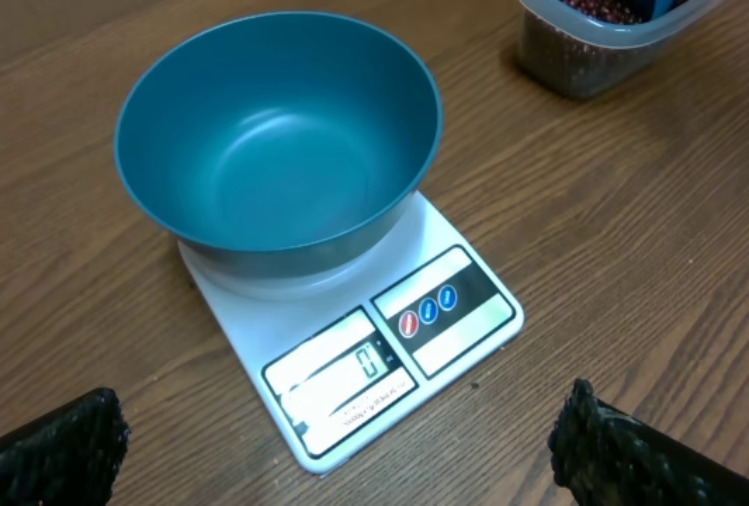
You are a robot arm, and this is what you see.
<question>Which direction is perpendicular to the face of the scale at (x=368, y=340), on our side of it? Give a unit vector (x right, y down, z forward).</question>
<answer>x=0.07, y=-0.43, z=-0.90</answer>
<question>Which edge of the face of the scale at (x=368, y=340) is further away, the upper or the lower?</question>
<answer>upper</answer>
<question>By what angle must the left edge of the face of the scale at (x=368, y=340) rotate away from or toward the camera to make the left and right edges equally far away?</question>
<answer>turn it 3° away from the camera</answer>
